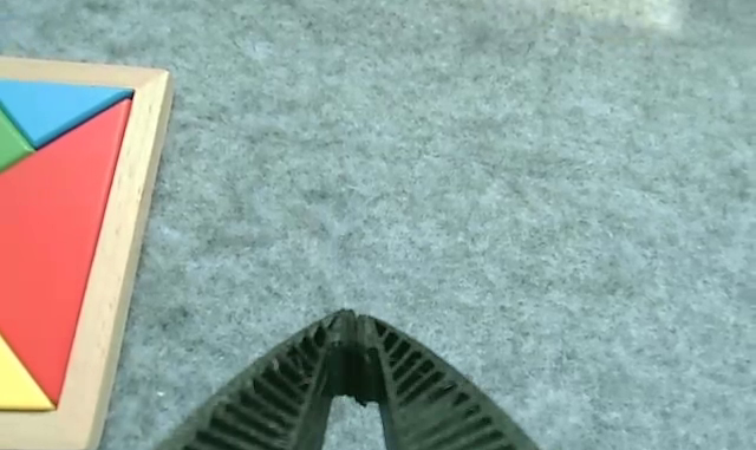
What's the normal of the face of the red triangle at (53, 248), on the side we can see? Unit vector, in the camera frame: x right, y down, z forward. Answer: [0.12, -0.38, -0.91]
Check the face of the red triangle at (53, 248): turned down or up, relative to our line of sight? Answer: Up
